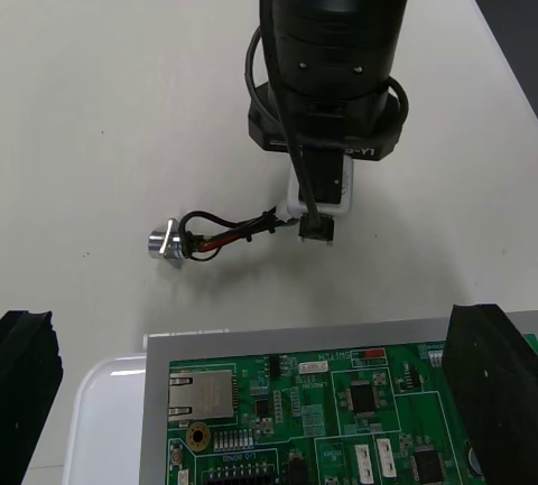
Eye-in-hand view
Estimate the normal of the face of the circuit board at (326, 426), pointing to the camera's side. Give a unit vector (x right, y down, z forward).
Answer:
x=0.09, y=-0.32, z=-0.94
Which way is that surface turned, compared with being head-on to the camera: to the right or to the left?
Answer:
To the right.
